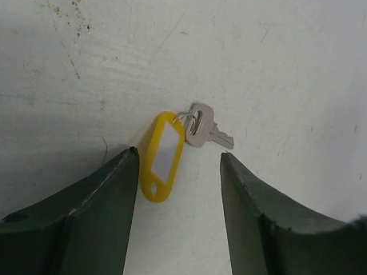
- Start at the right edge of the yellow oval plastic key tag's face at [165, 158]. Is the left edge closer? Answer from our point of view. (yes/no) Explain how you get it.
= Normal (right, down, forward): (0.80, -0.15, -0.58)
Result: yes
